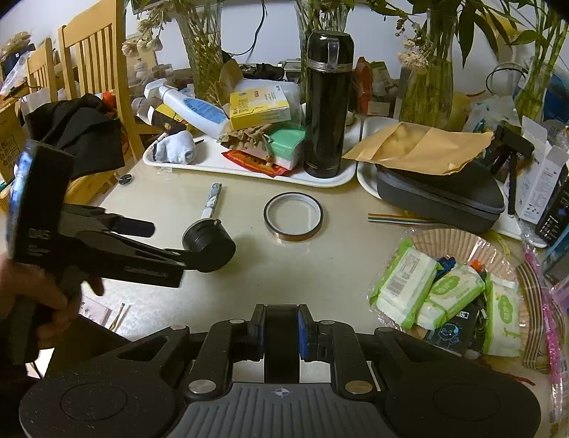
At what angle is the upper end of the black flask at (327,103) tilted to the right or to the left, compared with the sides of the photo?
Right by 6°
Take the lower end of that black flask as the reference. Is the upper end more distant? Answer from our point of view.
No
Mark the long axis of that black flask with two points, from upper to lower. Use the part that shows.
(333,31) and (319,177)
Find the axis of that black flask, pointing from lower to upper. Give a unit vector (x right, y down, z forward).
x=0.00, y=-0.63, z=-0.78
